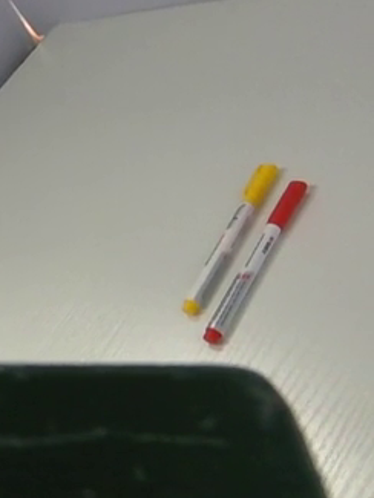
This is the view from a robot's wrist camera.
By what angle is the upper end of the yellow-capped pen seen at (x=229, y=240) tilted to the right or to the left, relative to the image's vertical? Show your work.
Ends: upper (x=271, y=163); lower (x=188, y=314)
Result: right by 29°

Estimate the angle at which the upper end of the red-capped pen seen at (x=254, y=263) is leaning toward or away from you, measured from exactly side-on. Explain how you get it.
Ends: upper (x=301, y=181); lower (x=209, y=342)
Axis, lower to upper (right, down, forward): (0.44, -0.76, 0.47)
Result: away by 30°

